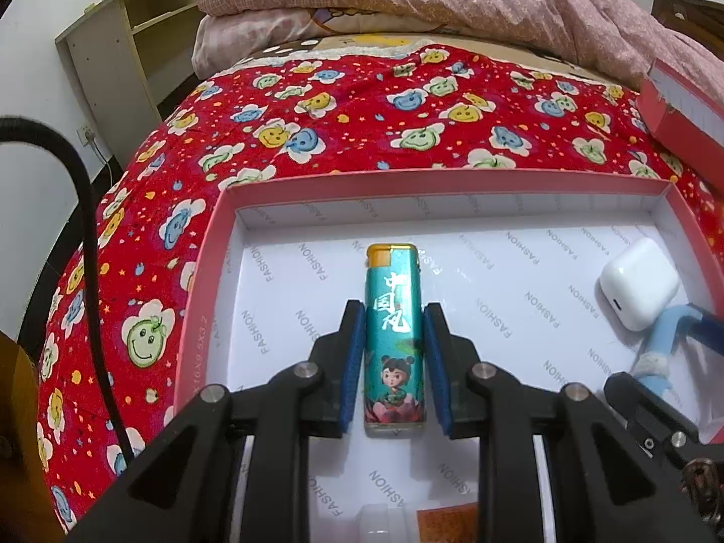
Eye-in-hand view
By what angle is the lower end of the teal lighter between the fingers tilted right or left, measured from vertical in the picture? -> 1 degree left
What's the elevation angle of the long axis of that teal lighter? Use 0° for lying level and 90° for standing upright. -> 6 degrees
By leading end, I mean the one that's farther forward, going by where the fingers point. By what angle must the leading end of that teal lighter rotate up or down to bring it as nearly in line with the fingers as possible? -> Turn it 41 degrees down
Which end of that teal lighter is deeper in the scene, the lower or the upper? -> The upper end
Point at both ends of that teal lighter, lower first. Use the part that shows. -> <391, 428> and <394, 243>
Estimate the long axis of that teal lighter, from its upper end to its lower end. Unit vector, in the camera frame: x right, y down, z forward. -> [-0.07, 0.90, -0.44]
